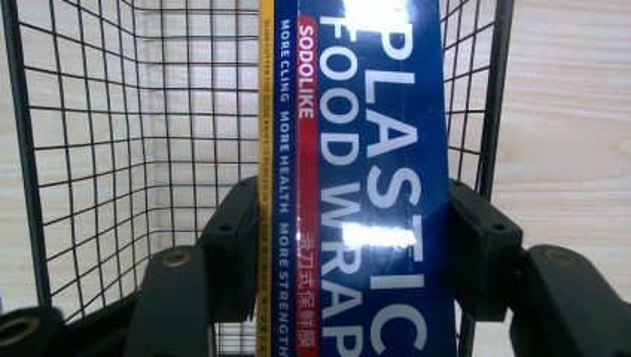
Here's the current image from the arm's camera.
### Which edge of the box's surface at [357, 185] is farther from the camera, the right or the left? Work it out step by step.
Normal (right, down, forward): x=0.11, y=-0.04, z=-0.99
Result: Right

